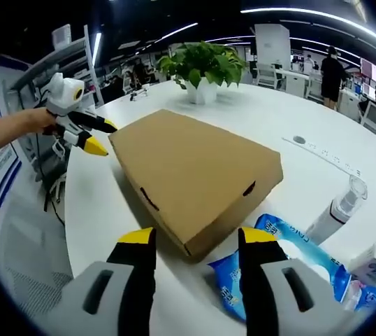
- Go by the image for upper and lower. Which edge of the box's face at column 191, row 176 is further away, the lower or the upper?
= The upper edge.
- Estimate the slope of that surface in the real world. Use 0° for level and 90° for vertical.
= 1 deg.
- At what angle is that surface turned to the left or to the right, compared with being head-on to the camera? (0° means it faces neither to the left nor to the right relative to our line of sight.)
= To the left by 13 deg.
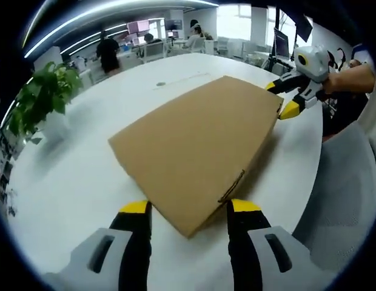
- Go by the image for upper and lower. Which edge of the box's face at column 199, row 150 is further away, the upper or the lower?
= The upper edge.
